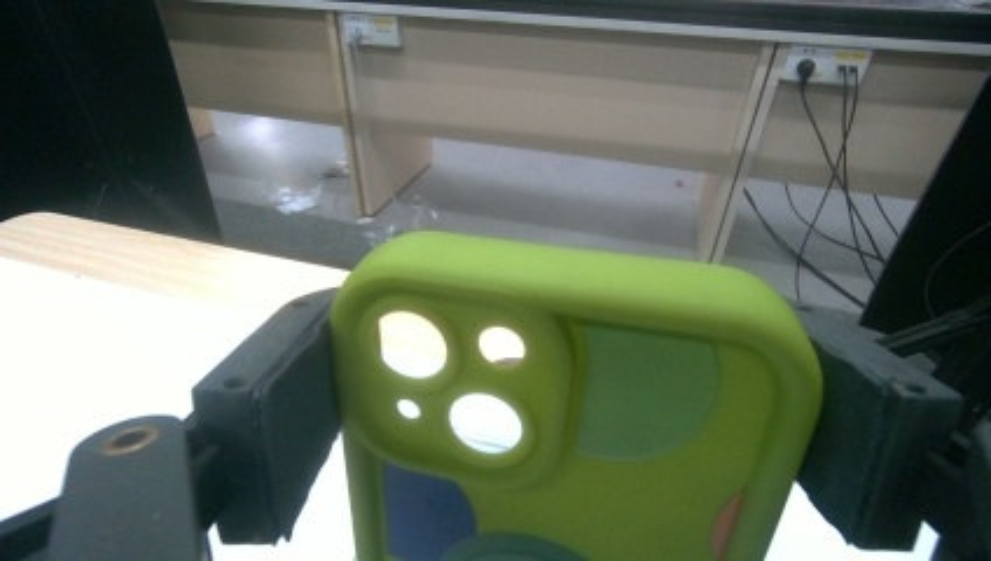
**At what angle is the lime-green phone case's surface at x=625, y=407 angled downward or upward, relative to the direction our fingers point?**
Downward by 1°.

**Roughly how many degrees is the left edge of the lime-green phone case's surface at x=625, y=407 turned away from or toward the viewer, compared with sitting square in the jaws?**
Away from the viewer by 10°.

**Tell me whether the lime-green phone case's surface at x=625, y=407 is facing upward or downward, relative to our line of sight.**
Downward.

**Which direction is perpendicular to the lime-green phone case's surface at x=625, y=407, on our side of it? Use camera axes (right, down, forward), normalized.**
(-0.17, 0.31, -0.94)

